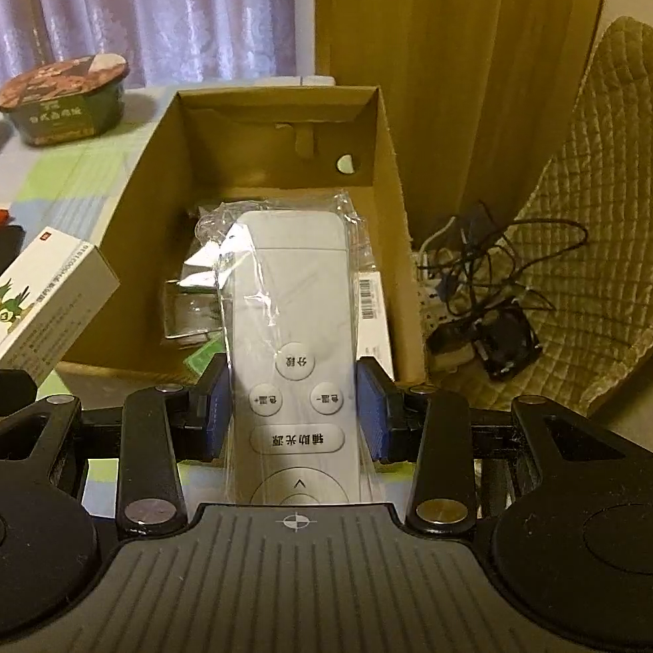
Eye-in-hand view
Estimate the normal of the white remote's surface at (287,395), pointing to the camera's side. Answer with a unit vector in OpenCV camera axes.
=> [0.07, -0.16, -0.98]
